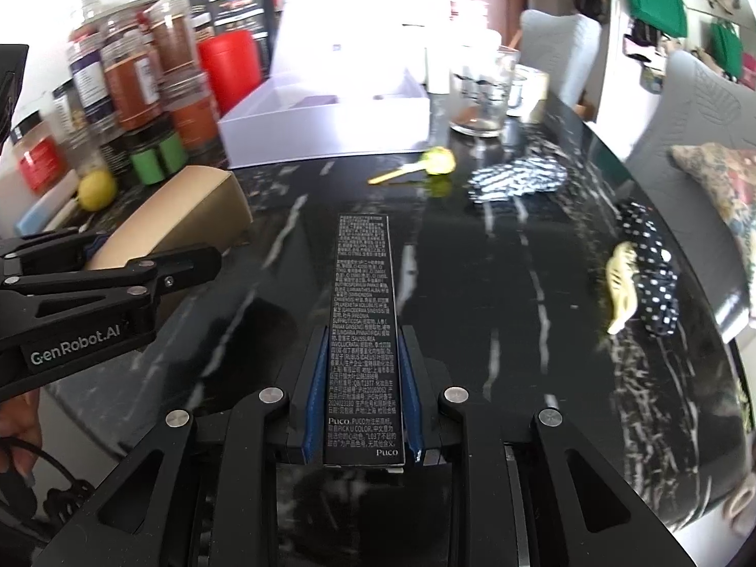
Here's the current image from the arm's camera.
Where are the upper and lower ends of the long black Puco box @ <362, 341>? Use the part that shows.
<362, 214> and <362, 466>
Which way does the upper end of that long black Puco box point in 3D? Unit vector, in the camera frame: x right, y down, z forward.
(-0.03, -0.80, 0.60)
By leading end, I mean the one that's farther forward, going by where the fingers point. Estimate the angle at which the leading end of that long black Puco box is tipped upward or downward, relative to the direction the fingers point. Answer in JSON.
{"direction": "up", "degrees": 32}
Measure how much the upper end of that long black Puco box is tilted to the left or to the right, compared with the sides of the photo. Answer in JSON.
{"direction": "none", "degrees": 0}
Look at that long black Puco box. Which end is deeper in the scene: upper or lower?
the upper end
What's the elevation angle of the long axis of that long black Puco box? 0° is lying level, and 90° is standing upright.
4 degrees
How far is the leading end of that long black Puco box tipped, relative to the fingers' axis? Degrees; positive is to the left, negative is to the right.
0
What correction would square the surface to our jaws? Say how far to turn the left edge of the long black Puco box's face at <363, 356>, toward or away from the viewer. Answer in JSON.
{"turn": "away", "degrees": 1}
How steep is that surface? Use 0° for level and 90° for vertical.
7 degrees
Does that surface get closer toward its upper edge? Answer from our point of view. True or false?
false
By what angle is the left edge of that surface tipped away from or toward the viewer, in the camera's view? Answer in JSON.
{"direction": "toward", "degrees": 1}
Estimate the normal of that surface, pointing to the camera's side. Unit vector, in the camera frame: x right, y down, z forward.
(0.05, -0.60, -0.80)
